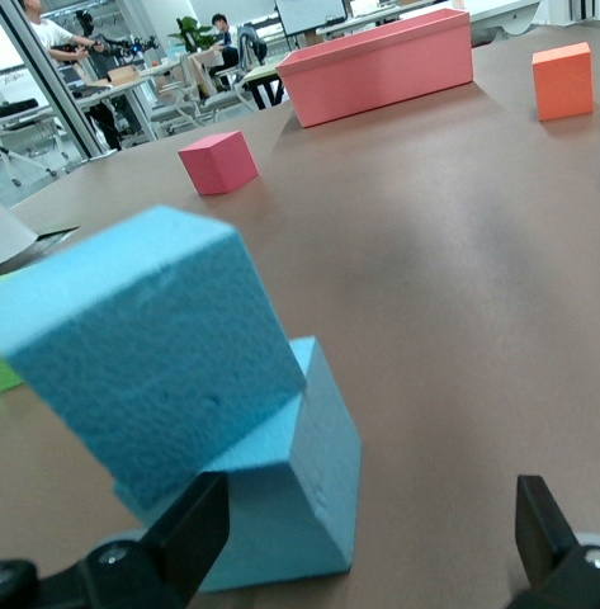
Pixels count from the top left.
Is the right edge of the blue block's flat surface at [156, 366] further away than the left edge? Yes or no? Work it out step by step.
Normal (right, down, forward): x=0.53, y=0.25, z=-0.81
Result: Yes
